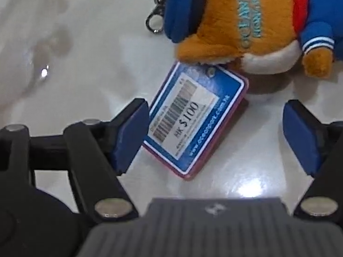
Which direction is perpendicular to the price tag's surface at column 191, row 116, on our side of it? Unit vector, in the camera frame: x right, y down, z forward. (-0.44, 0.12, -0.89)
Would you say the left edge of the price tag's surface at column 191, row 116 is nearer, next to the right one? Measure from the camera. No
